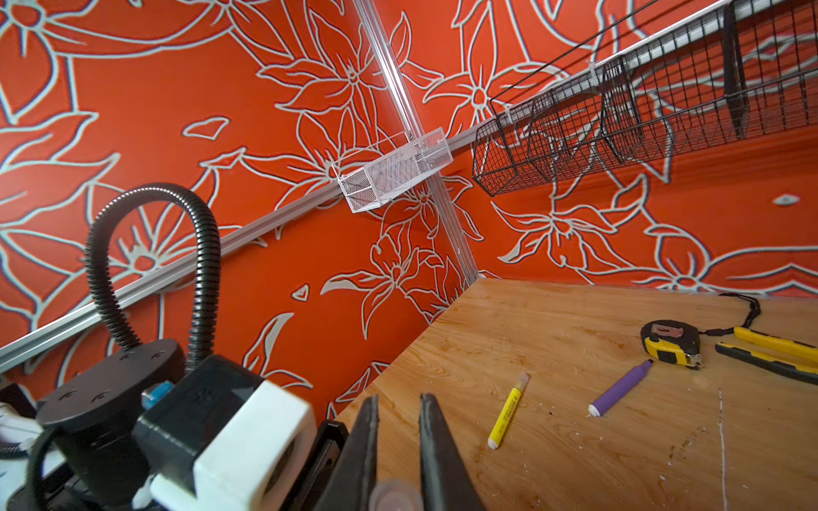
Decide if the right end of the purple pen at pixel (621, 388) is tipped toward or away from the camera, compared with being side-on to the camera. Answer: Away.
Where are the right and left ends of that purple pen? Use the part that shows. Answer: (652, 360) and (591, 414)
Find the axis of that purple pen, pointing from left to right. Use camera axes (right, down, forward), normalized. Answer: [0.85, -0.48, 0.23]
